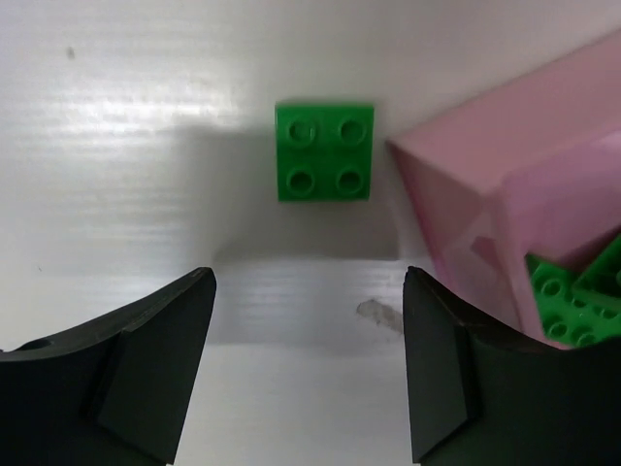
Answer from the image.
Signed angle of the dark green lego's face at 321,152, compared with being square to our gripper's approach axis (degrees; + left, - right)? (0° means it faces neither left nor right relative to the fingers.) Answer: -5
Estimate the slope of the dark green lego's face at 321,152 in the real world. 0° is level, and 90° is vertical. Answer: 2 deg
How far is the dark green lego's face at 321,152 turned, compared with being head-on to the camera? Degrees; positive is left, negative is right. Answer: -5
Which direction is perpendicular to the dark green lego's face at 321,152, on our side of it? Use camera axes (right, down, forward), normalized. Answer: x=0.06, y=0.33, z=-0.94
